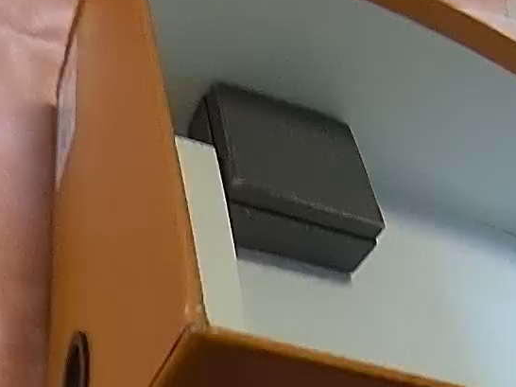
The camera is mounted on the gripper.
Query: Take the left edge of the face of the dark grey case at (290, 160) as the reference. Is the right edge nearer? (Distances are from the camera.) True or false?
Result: false
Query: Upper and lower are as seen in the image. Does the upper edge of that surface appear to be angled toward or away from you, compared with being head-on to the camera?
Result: away
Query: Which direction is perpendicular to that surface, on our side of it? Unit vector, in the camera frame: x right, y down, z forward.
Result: x=0.43, y=-0.69, z=-0.58
